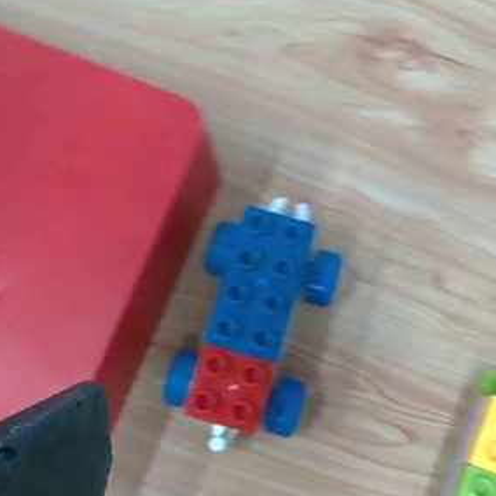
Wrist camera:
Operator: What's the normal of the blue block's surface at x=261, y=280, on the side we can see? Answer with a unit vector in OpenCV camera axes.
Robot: (-0.08, -0.23, -0.97)
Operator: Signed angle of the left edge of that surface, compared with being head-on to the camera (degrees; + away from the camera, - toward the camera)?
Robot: 4
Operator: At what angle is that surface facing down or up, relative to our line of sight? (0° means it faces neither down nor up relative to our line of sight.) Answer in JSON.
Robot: {"direction": "up", "degrees": 11}
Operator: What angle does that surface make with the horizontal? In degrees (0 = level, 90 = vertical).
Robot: 1 deg.
